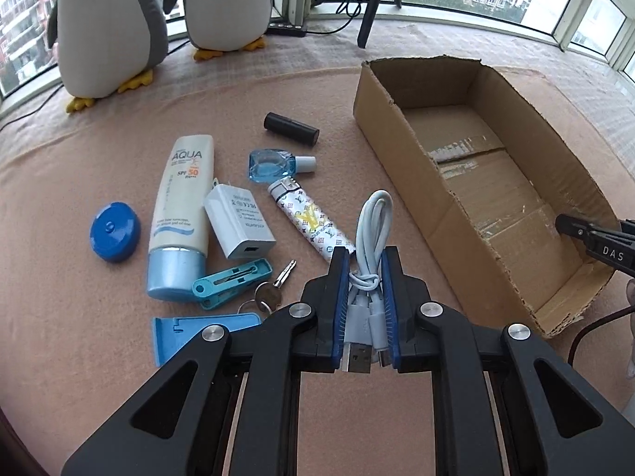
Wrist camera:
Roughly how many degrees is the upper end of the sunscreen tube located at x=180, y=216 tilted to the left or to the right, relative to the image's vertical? right by 8°
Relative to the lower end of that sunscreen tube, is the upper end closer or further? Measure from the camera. further
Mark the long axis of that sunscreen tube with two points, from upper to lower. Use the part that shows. x=197, y=131 and x=173, y=302
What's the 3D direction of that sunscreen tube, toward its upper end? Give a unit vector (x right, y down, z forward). (-0.13, -0.88, 0.45)
